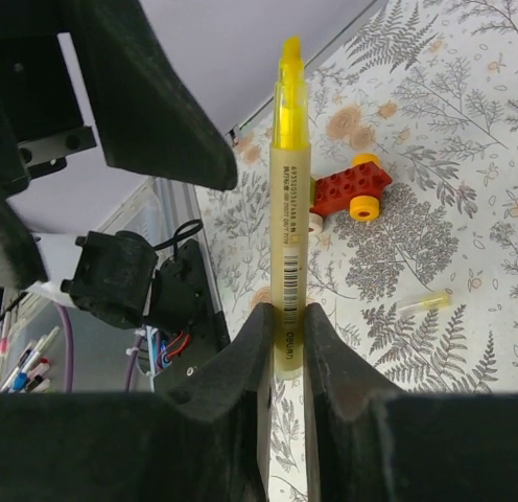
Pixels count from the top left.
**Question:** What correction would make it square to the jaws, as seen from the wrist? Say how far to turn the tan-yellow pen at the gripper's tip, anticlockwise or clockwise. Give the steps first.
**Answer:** Ends: upper (x=293, y=37); lower (x=287, y=379)
Axis, lower to upper (right, down, forward): [-0.01, -0.90, -0.44]
Fingers: [0.05, -0.76, 0.65]
Result: turn it anticlockwise by 2 degrees

